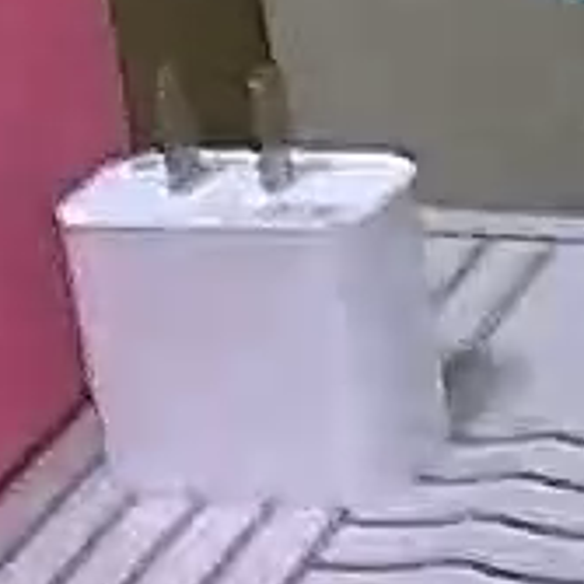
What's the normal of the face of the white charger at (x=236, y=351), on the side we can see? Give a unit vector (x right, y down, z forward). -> (-0.35, 0.40, -0.85)
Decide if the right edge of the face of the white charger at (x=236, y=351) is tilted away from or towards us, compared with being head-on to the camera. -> Towards
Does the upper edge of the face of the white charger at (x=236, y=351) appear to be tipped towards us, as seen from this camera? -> Yes
